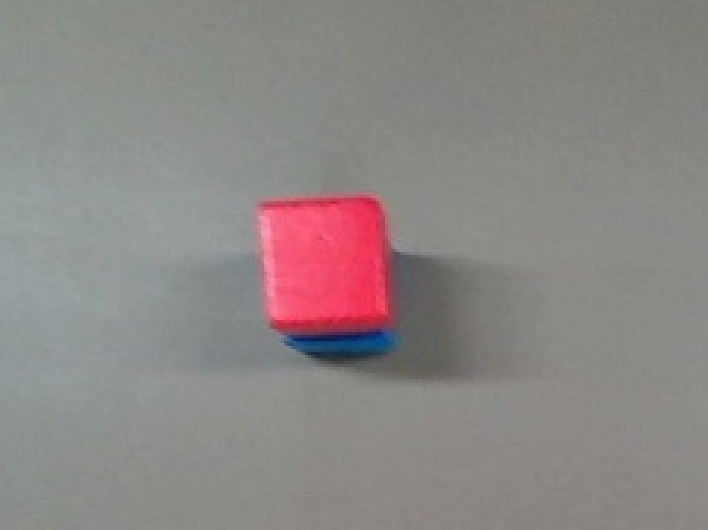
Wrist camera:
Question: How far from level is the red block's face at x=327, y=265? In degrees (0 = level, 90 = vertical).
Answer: 2°.

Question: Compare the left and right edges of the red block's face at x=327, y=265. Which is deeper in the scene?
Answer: Left.

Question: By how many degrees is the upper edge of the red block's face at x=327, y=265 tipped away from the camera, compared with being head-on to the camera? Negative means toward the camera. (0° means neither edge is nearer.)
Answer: 7

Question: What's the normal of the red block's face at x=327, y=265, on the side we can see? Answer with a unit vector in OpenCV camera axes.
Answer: (-0.15, -0.12, -0.98)

